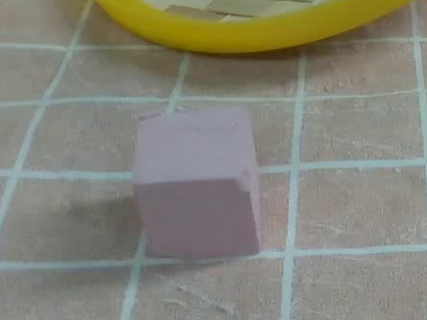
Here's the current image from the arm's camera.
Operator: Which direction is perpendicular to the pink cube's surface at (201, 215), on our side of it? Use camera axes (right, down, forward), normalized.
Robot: [-0.08, 0.66, -0.75]
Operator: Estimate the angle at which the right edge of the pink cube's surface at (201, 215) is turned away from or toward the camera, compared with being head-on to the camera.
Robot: toward by 7°
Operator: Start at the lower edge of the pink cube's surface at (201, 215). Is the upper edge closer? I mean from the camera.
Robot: yes
